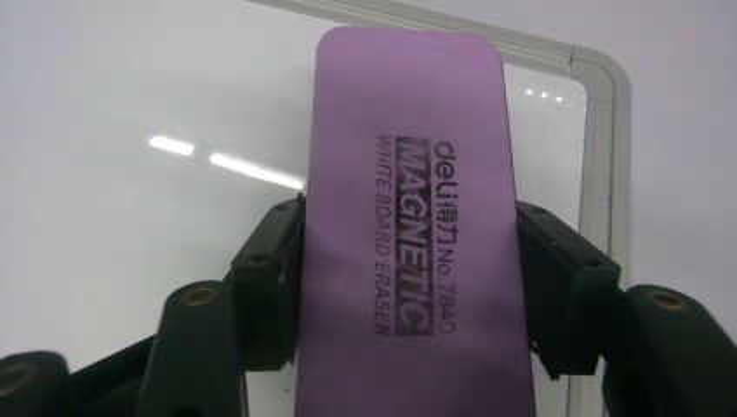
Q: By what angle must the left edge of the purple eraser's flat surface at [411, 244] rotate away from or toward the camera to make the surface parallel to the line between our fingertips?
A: Turn it away from the camera by 3°
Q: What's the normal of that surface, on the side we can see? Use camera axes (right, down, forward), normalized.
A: [0.06, -0.22, -0.97]
